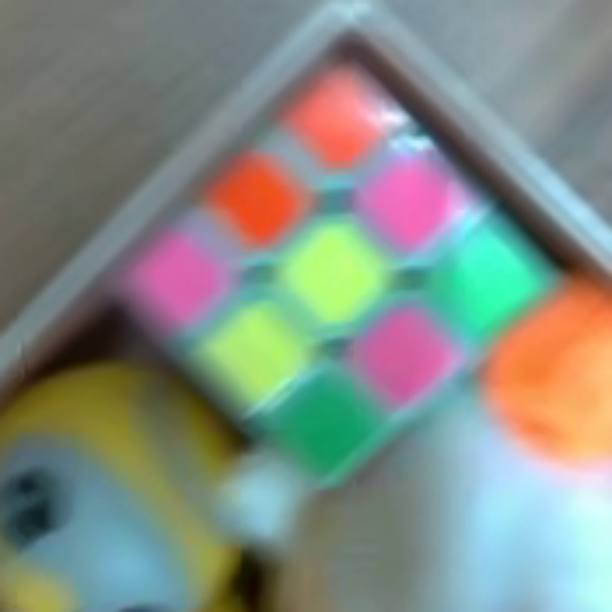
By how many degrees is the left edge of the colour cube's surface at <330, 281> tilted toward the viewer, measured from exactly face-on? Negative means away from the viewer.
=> -1
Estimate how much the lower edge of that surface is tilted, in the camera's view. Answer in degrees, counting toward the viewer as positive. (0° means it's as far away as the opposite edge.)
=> -4
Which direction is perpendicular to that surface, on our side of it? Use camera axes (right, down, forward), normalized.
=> [-0.04, 0.10, -0.99]
